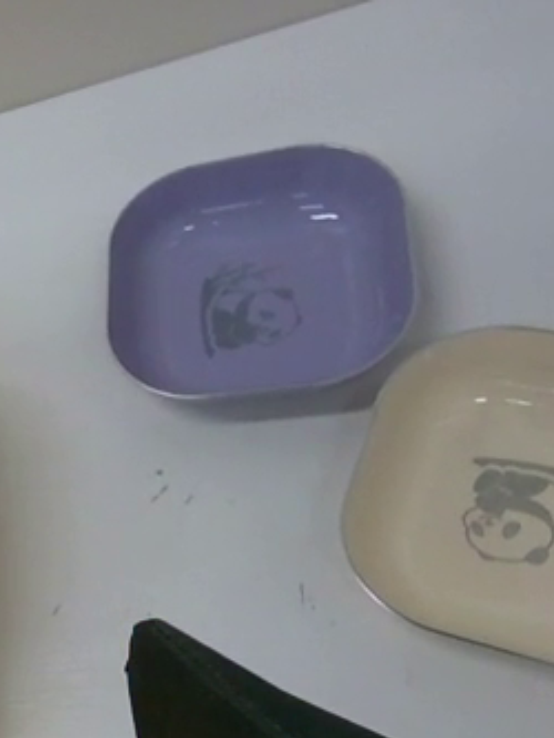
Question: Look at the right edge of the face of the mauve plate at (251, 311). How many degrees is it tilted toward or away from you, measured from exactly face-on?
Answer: Toward me by 5 degrees.

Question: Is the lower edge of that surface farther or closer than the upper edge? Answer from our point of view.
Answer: Closer.

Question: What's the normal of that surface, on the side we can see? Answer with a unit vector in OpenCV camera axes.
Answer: (-0.04, -0.48, -0.88)

